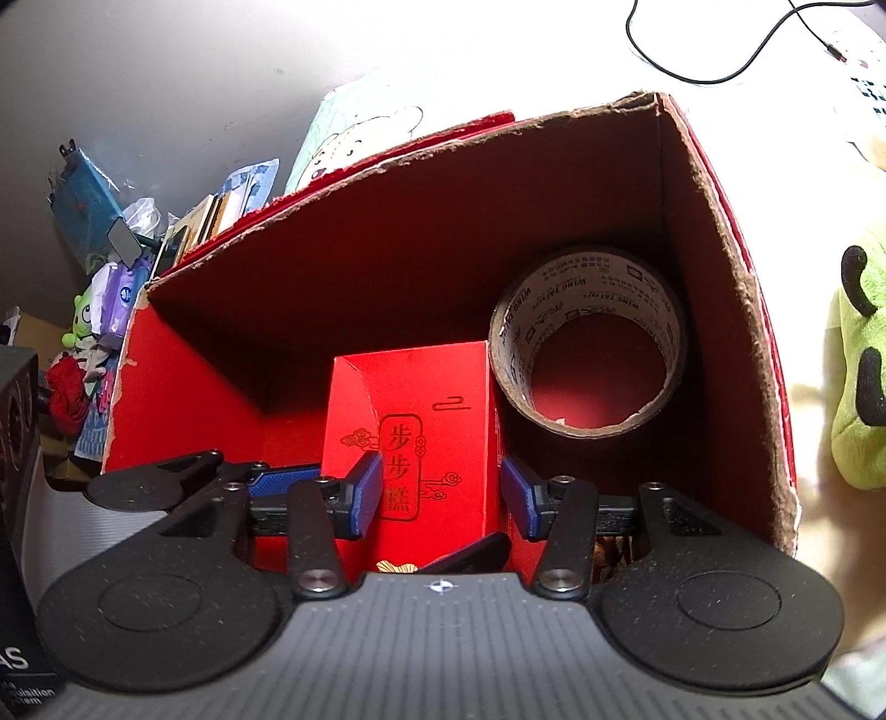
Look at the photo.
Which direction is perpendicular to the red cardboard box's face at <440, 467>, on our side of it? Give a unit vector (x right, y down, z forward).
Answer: (-0.37, -0.32, -0.87)
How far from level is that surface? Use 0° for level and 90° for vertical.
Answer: 4 degrees
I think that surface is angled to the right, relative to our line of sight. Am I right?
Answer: no
